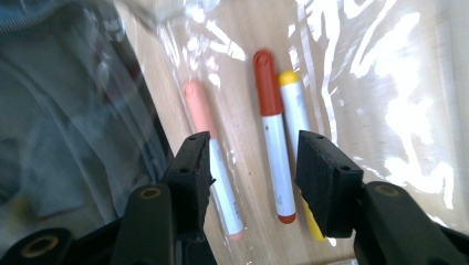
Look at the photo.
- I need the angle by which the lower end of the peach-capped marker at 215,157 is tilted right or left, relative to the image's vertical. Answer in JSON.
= {"direction": "right", "degrees": 15}
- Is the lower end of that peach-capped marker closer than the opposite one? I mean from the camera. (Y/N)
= N
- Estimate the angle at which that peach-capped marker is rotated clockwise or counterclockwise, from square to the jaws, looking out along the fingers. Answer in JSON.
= {"direction": "counterclockwise", "degrees": 14}
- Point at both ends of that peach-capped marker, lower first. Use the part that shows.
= 237,240 and 194,79
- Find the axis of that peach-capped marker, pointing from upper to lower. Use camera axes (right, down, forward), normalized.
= [0.24, 0.95, 0.18]
